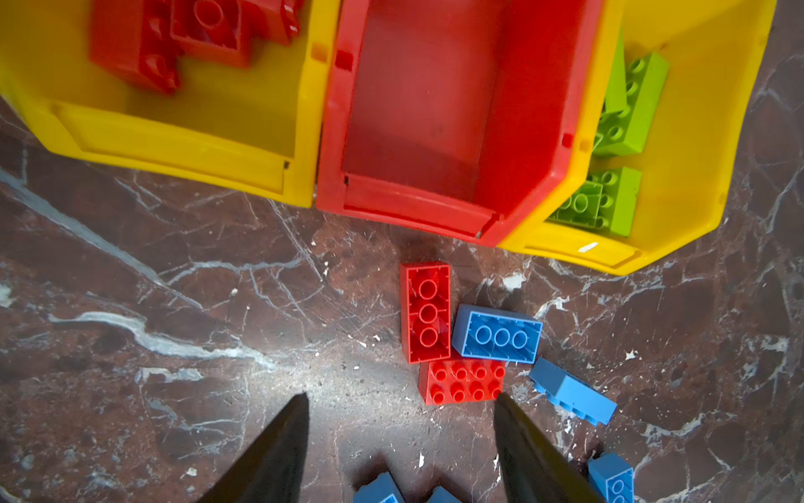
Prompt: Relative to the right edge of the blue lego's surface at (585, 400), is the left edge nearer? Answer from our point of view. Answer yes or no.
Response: Yes.

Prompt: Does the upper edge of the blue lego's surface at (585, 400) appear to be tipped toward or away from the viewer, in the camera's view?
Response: Toward the viewer.

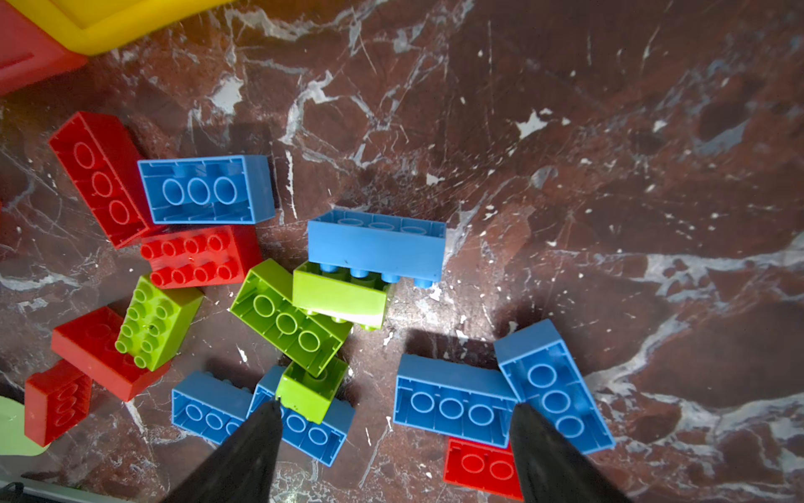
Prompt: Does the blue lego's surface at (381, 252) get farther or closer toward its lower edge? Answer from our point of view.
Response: Farther.

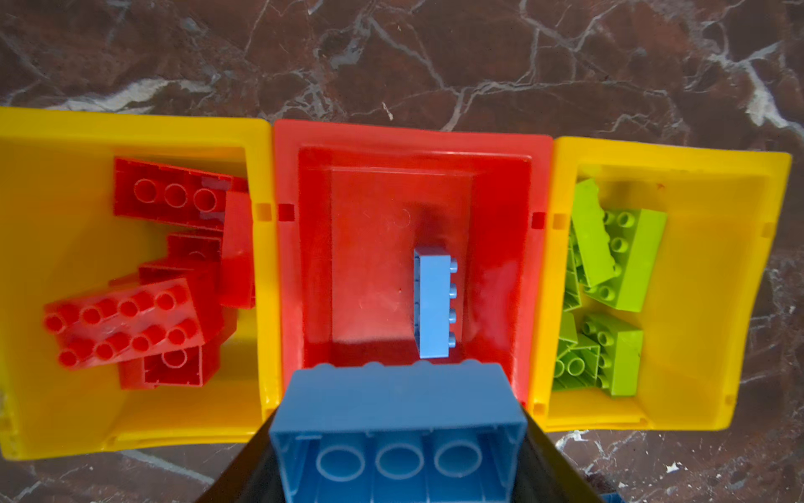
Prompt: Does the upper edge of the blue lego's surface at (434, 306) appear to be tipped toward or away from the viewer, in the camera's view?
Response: Toward the viewer.

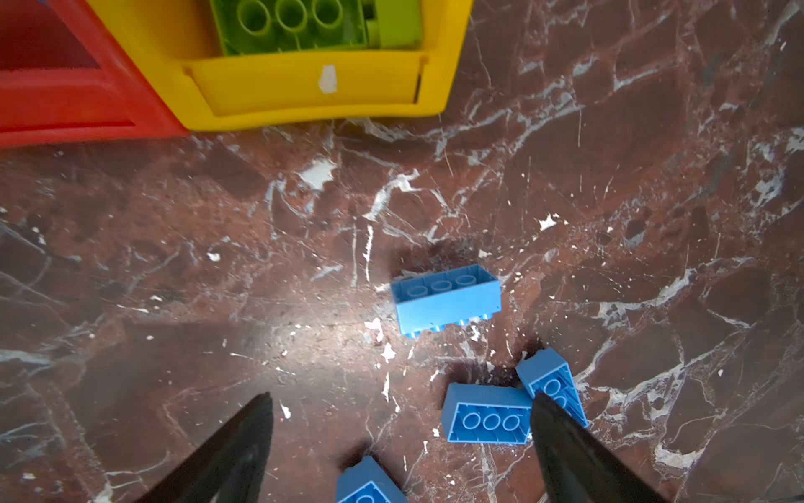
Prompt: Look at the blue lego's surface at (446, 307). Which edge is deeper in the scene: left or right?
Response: The right edge.

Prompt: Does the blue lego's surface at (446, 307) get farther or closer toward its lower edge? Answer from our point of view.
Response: Farther.

